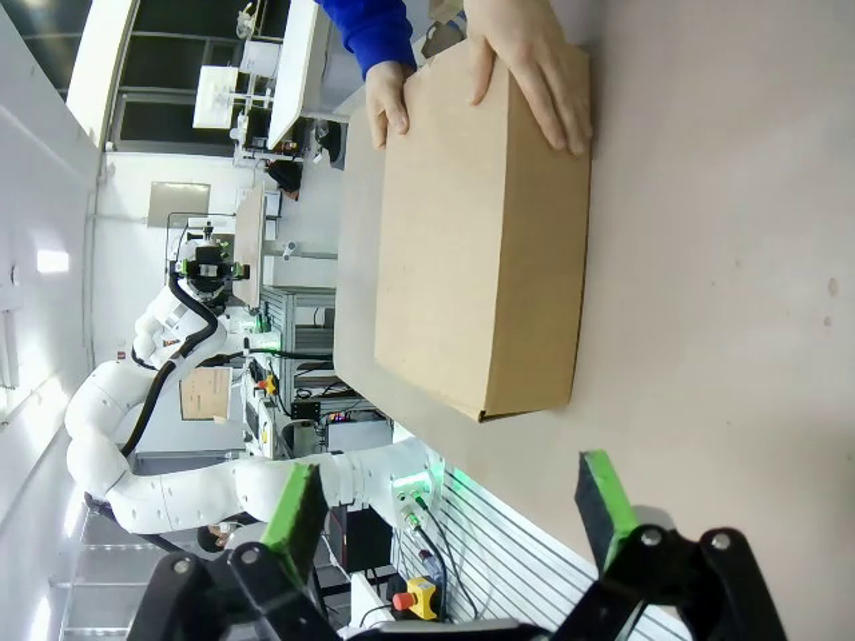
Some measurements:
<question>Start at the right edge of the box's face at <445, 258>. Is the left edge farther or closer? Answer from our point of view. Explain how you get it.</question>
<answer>Normal (right, down, forward): (-0.87, -0.01, -0.48)
Result: Farther</answer>
